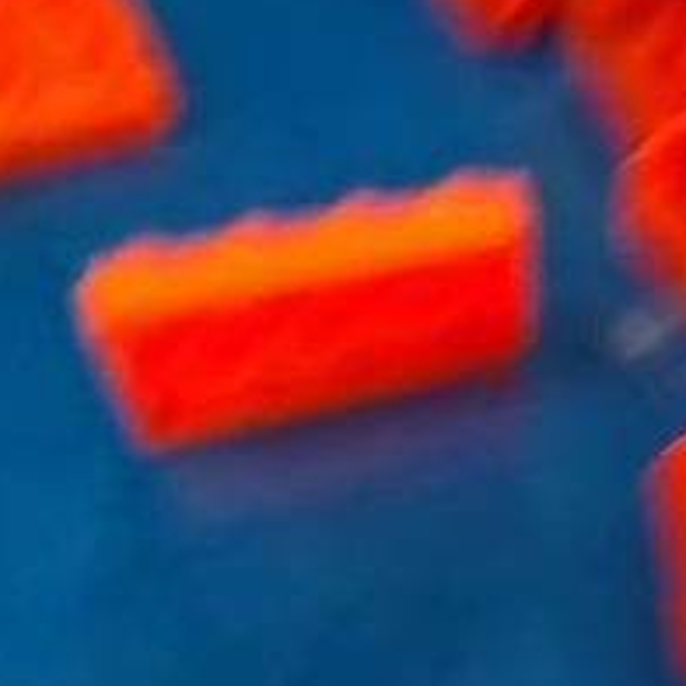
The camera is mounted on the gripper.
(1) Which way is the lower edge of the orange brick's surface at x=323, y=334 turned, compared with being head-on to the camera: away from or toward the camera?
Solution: Away.
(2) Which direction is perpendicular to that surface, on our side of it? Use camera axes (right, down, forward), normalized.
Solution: [0.22, 0.65, -0.73]
